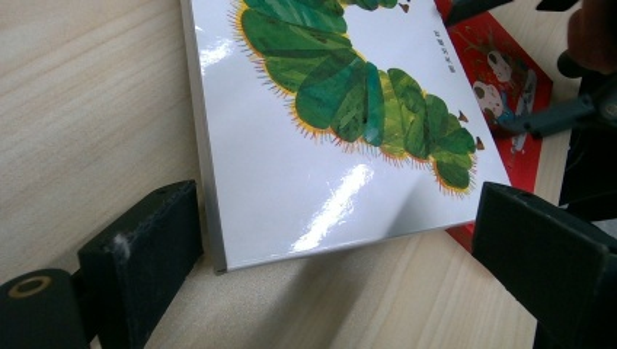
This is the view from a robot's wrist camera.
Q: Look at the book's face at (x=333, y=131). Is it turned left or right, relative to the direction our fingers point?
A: right
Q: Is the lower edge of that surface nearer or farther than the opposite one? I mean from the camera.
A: nearer
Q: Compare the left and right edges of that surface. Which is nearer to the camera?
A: left
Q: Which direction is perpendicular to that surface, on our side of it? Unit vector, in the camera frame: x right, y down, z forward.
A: x=0.40, y=-0.31, z=-0.86
